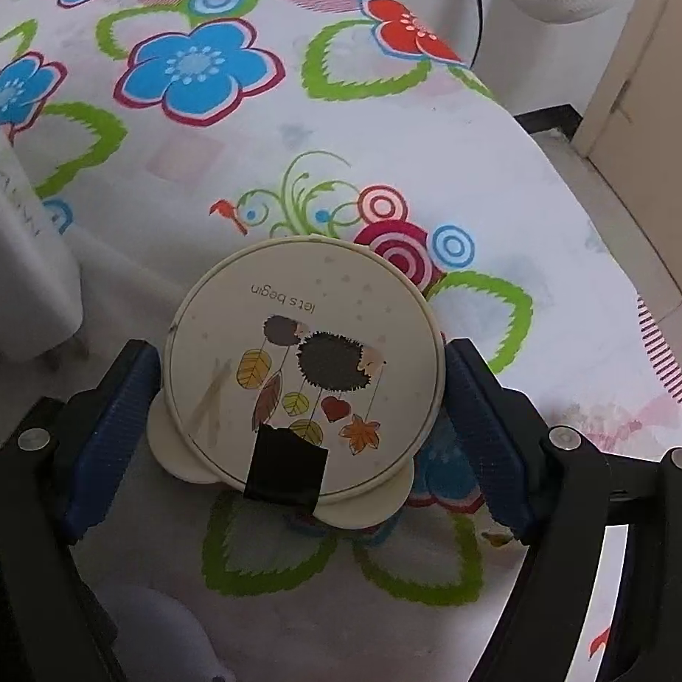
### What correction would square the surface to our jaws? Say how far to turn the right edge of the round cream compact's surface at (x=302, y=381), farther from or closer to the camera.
Turn it 2 deg farther from the camera.

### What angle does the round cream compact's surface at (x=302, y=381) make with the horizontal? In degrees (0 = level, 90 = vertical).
1 deg.

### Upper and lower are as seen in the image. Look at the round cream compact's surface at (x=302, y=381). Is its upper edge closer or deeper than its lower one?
Deeper.

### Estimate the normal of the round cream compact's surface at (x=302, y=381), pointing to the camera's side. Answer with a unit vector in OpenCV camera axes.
x=0.06, y=-0.30, z=-0.95

